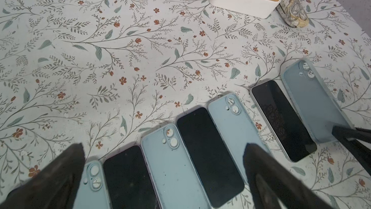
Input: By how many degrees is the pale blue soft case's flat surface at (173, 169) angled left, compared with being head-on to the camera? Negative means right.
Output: -7
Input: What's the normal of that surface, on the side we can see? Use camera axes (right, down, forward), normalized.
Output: x=0.18, y=-0.25, z=-0.95
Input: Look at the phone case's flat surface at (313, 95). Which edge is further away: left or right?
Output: left
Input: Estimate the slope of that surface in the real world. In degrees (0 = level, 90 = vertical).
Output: 83°
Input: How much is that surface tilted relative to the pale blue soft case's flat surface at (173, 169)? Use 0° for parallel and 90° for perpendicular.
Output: 83°
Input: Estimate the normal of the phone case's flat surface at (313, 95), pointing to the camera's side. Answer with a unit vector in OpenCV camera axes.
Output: x=-0.95, y=-0.03, z=-0.31
